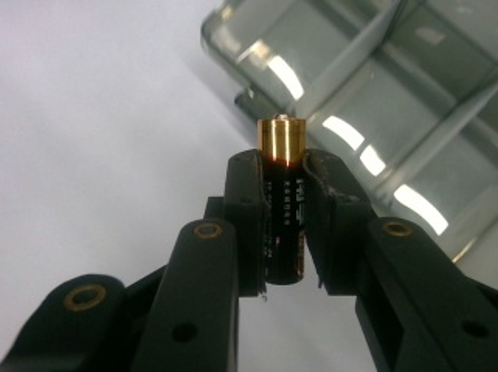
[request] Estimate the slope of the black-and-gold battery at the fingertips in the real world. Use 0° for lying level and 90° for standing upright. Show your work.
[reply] Ends: upper (281, 115); lower (287, 284)
Axis, lower to upper (right, down, forward): [-0.05, -0.99, -0.10]
Up: [-0.16, -0.04, -0.99]
Result: 8°
